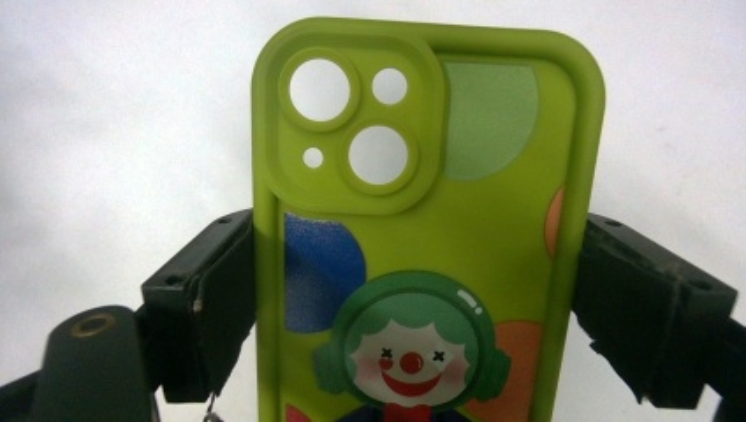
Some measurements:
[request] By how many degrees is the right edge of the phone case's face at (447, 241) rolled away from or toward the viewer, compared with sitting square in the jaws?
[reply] 0°
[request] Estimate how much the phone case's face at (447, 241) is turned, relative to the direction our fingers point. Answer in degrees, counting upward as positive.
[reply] 8
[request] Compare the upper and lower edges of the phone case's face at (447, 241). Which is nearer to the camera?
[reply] the upper edge
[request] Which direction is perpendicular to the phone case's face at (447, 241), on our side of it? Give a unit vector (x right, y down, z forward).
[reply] (0.01, 0.17, -0.99)
